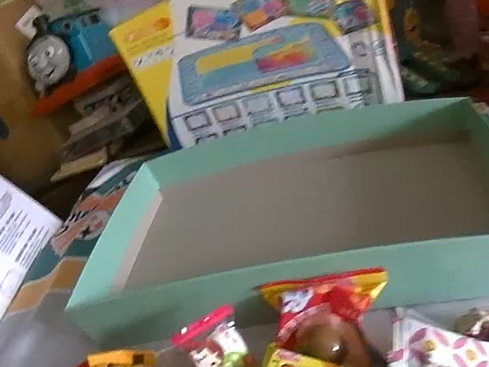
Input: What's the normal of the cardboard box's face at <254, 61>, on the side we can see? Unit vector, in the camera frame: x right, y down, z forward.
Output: [-0.14, 0.58, -0.80]
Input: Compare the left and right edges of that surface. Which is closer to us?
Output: Right
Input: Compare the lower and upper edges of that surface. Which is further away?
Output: Lower
